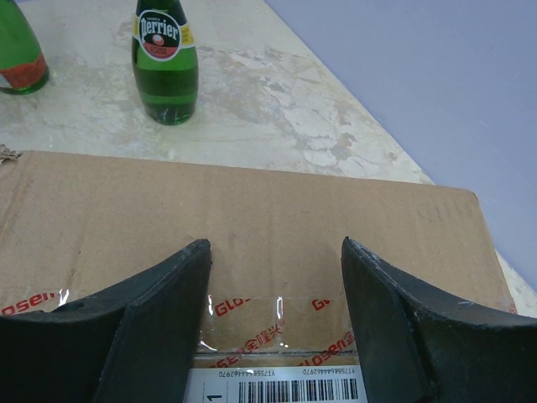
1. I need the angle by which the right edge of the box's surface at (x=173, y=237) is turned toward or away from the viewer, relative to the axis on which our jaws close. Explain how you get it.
Normal (right, down, forward): (0.11, -0.48, -0.87)
Line between the fingertips: (1.00, 0.00, -0.02)
Result: 7° away from the viewer
